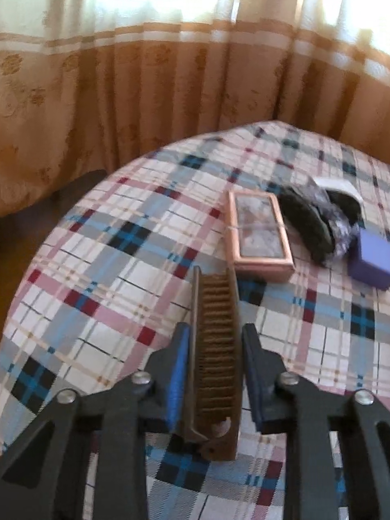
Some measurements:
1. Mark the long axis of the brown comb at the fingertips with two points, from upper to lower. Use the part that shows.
(x=218, y=263) and (x=211, y=460)
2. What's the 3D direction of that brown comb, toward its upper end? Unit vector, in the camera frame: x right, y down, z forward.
[0.09, -0.78, 0.62]
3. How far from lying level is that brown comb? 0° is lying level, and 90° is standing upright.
1 degree
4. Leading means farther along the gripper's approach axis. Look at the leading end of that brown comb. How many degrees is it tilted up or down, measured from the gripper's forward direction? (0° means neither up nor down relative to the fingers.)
38 degrees up
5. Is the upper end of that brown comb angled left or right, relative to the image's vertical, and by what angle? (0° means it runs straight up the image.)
2 degrees right
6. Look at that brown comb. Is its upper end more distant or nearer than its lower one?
more distant
